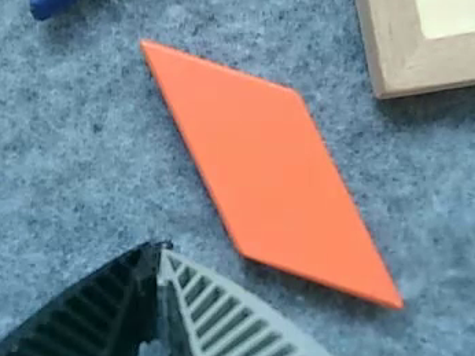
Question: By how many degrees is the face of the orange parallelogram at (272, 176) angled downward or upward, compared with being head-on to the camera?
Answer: Up by 2°.

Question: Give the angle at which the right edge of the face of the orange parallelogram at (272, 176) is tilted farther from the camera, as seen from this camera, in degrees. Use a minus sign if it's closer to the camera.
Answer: 5

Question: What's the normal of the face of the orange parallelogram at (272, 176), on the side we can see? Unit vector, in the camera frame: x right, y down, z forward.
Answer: (0.04, -0.03, -1.00)

